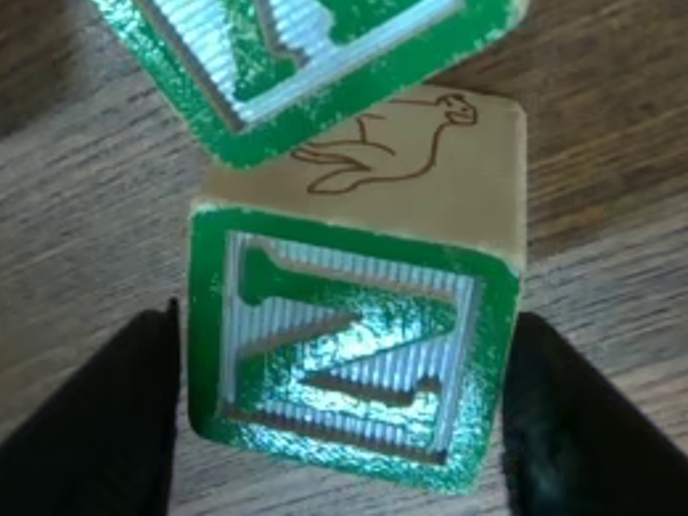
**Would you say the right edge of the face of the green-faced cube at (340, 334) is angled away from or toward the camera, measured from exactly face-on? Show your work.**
Normal (right, down, forward): x=-0.16, y=0.54, z=-0.82
Result: Toward.

